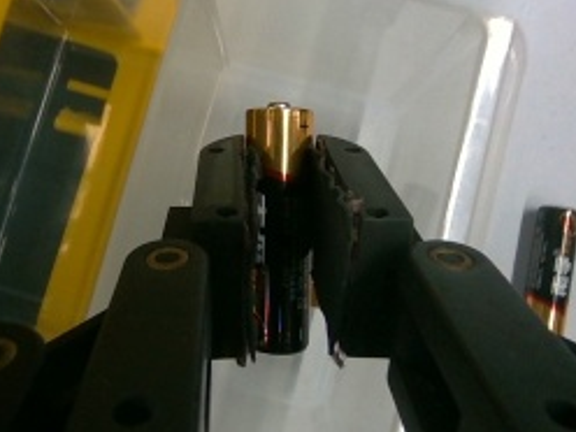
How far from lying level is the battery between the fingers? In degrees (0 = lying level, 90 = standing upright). 3°.
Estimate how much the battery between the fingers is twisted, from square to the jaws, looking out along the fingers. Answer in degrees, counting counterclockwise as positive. -2
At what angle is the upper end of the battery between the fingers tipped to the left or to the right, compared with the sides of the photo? 1° right.
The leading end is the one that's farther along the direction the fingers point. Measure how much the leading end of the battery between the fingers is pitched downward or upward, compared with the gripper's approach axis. 61° up.
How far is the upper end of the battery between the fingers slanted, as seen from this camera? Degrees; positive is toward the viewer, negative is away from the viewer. -5
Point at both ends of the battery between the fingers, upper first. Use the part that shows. 284,103 and 281,352
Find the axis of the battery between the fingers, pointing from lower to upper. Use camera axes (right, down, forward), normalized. [0.02, -1.00, 0.09]
